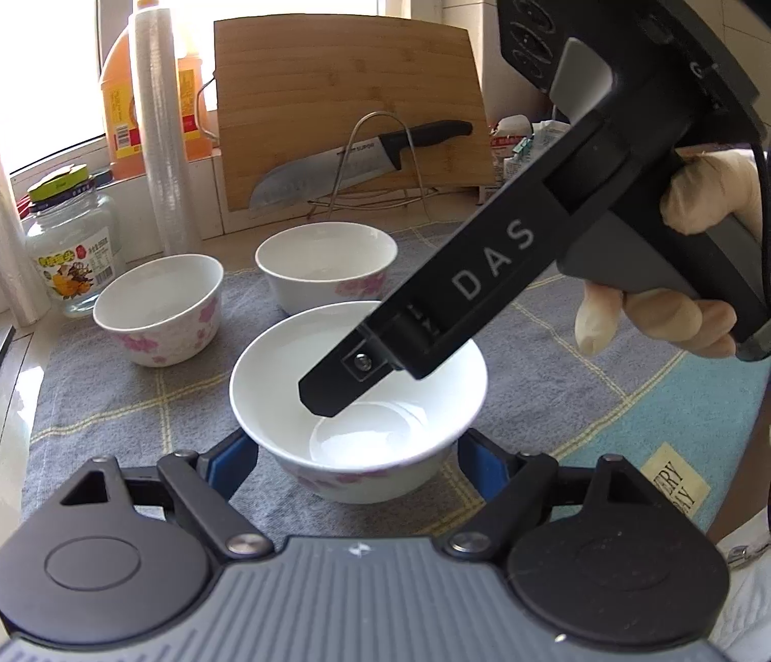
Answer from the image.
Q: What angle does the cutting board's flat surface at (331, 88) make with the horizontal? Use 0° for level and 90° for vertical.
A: 68°.
